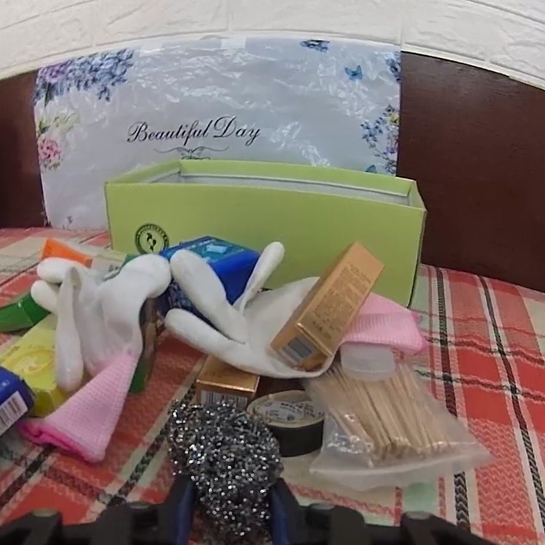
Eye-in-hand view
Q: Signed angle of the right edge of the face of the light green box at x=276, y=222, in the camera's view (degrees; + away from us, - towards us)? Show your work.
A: Normal (right, down, forward): (-0.26, 0.38, -0.89)
Result: -15
